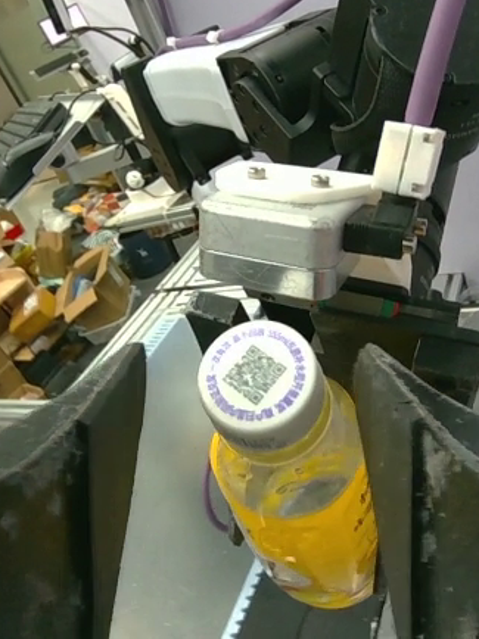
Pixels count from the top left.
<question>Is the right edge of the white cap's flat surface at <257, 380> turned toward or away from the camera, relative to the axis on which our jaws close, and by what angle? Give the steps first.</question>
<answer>Normal (right, down, forward): [-0.24, -0.46, -0.86]
Line between the fingertips: [1.00, -0.01, -0.02]
Result: 12 degrees toward</answer>
